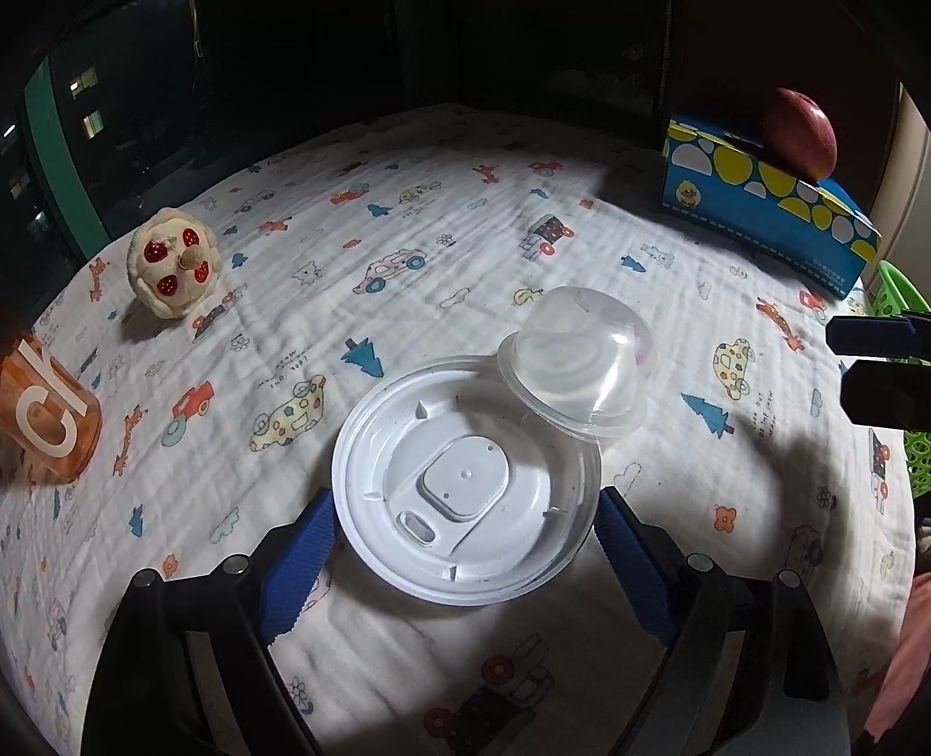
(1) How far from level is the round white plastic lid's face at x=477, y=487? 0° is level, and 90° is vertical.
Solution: 3°
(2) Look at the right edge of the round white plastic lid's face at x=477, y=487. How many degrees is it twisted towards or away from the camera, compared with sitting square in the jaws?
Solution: 3° towards the camera
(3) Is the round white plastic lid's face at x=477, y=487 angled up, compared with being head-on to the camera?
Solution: Yes
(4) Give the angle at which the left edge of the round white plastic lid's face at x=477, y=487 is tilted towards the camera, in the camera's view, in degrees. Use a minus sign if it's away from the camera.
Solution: 0
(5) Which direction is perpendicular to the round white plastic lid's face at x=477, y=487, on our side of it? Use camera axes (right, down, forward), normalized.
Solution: [-0.03, -0.57, -0.82]
